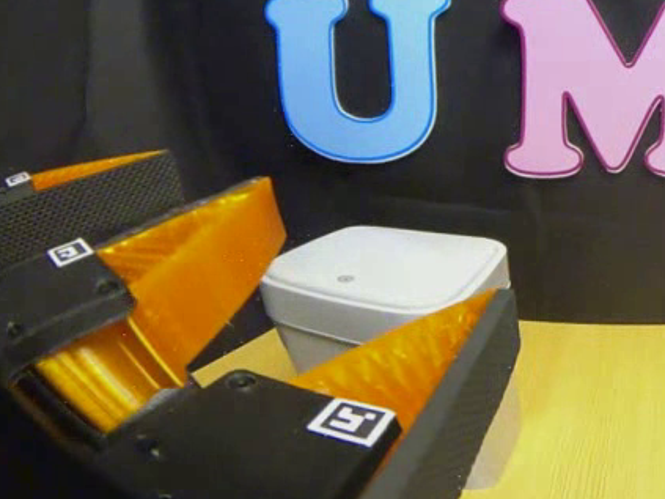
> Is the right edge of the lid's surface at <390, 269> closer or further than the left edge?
closer
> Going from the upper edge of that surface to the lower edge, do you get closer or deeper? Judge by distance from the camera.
closer
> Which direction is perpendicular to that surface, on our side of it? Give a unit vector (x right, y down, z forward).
[-0.12, -0.93, -0.35]
